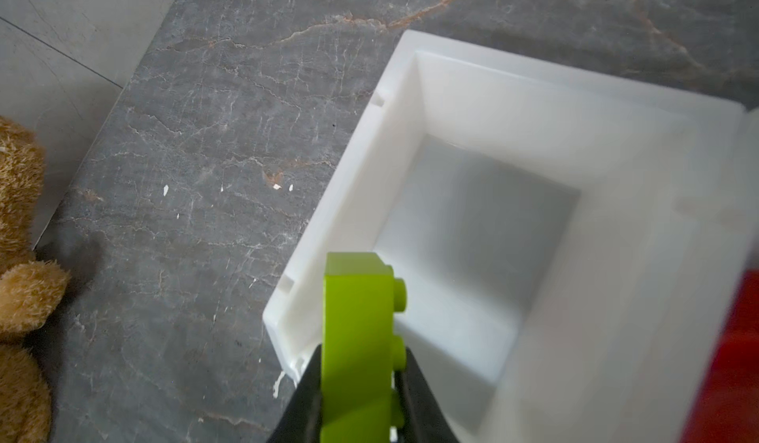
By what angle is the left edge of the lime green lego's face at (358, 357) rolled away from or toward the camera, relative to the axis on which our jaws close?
Toward by 7 degrees.

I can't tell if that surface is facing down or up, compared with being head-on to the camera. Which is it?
Down.

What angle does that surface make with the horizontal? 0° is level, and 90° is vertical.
29 degrees.

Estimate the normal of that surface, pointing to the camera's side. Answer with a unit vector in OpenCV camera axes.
[0.18, 0.08, -0.98]

